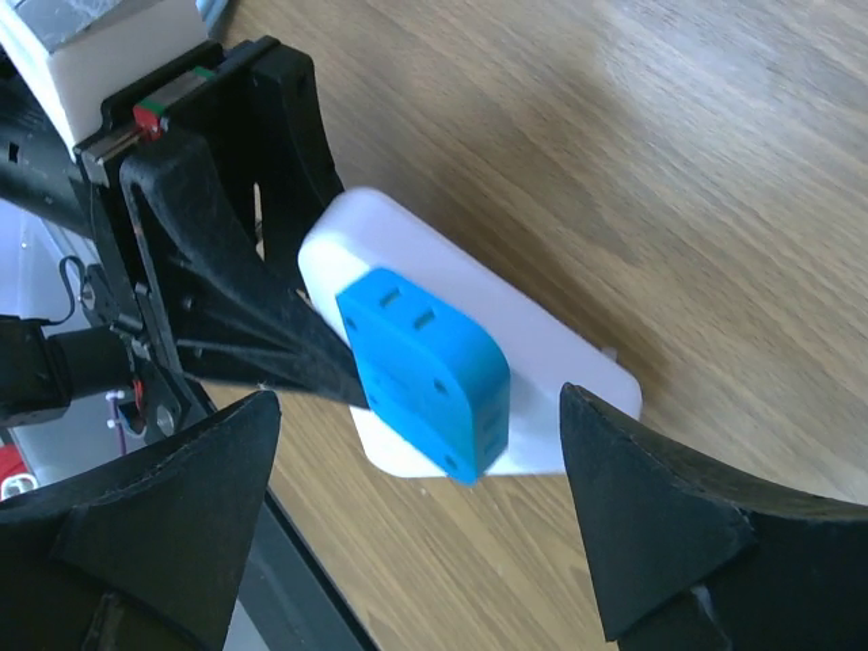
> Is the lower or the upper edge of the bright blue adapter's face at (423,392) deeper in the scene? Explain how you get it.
Normal (right, down, forward): [-0.66, 0.56, -0.50]
Result: The lower edge
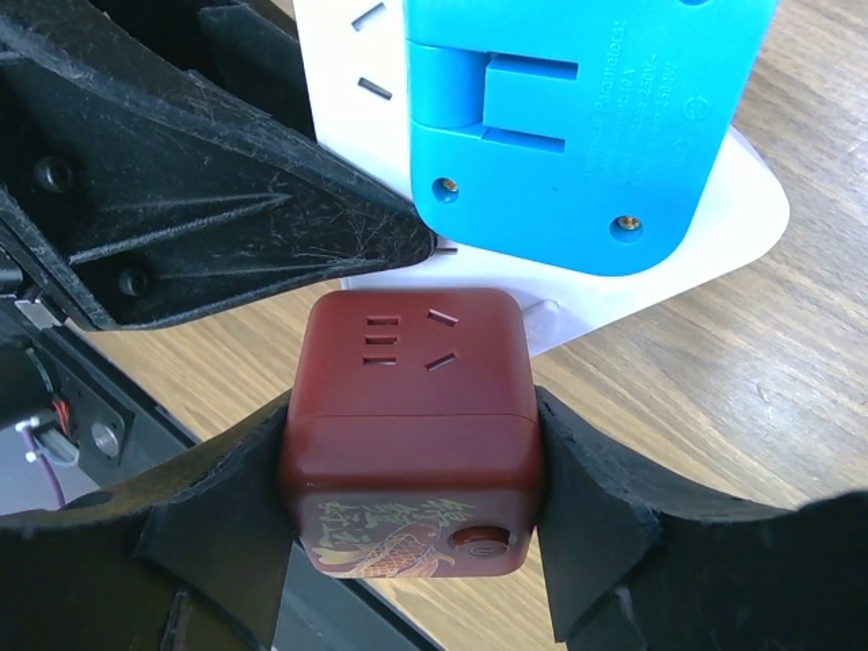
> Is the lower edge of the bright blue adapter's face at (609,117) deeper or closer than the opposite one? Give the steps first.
Normal (right, down, forward): [-0.36, 0.67, -0.65]
Result: Deeper
